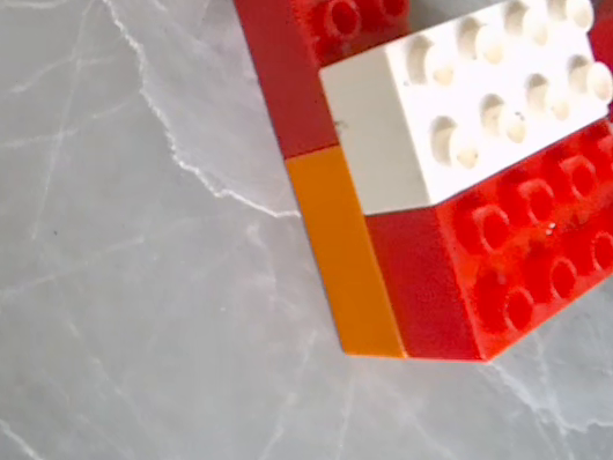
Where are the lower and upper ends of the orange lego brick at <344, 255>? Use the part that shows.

<375, 364> and <314, 150>

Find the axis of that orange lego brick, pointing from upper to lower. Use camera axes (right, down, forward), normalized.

[0.28, 0.95, 0.17]

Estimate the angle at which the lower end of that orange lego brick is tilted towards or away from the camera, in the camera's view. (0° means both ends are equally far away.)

away by 12 degrees

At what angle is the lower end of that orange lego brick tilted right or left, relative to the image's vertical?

right by 16 degrees

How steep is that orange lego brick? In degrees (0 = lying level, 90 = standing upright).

2 degrees

